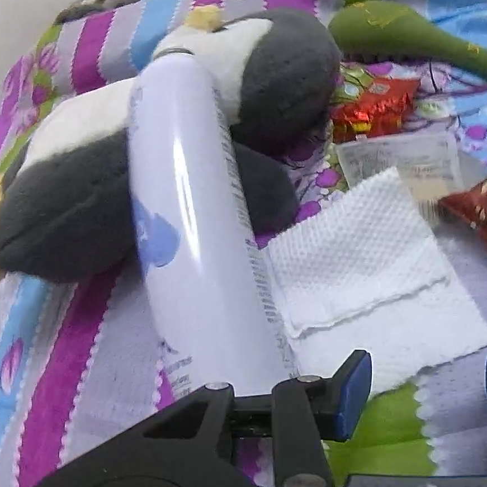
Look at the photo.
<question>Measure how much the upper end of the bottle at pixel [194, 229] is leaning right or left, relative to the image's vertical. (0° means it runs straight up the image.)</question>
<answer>Left by 12°.</answer>
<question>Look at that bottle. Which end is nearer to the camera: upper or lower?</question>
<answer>Lower.</answer>
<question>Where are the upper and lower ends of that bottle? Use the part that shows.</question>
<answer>[169, 53] and [246, 401]</answer>
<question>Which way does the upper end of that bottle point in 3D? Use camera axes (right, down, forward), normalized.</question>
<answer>x=-0.27, y=-0.88, z=0.39</answer>
